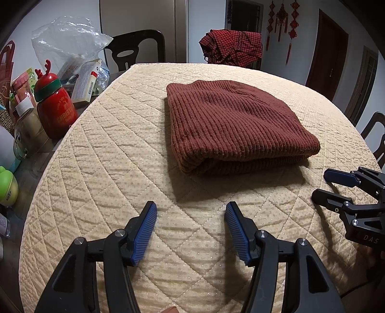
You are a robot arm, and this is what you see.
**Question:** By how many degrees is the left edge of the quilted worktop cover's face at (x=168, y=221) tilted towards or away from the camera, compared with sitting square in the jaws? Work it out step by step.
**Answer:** Normal (right, down, forward): [0.02, -0.67, -0.74]
Line between the fingertips: [1.00, 0.01, 0.03]
Result: 0°.

